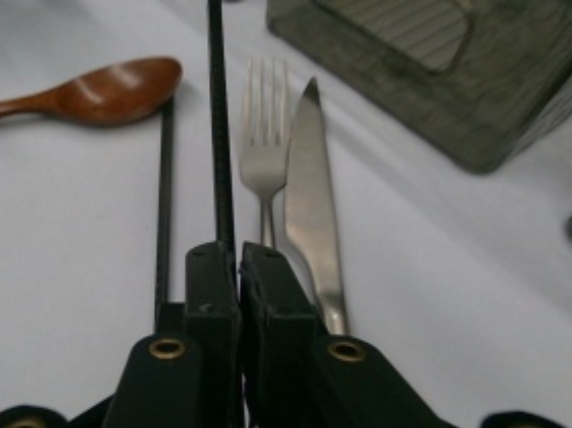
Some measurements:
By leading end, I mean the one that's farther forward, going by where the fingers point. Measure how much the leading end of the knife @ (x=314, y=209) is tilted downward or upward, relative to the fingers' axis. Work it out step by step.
Ends: upper (x=298, y=81); lower (x=330, y=334)
Axis, lower to upper (right, down, forward): [-0.08, -0.83, 0.56]
Fingers: [-0.22, -0.23, 0.95]
Result: 42° upward
